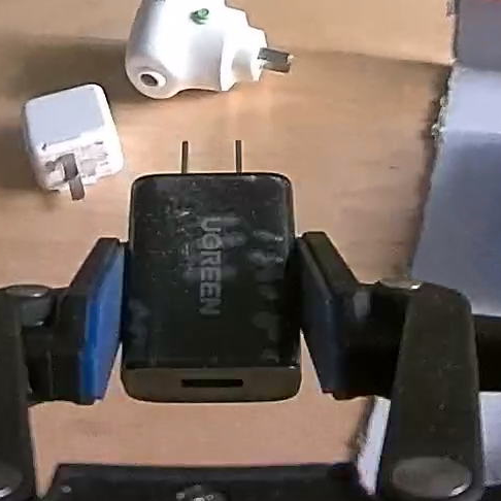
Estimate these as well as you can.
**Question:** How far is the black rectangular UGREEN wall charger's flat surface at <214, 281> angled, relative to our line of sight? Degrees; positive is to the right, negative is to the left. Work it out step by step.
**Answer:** Normal (right, down, forward): (-0.02, -0.47, -0.88)
Result: -4

